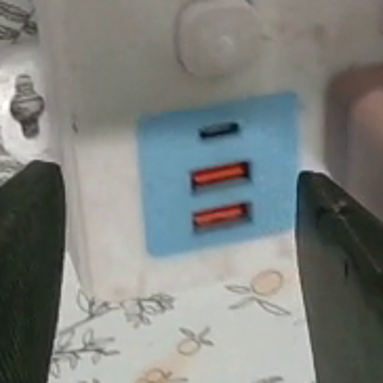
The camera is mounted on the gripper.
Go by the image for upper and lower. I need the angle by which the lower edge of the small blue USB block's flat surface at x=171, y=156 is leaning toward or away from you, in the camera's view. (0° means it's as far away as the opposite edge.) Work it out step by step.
Normal (right, down, forward): (0.27, 0.53, -0.81)
Result: away by 31 degrees
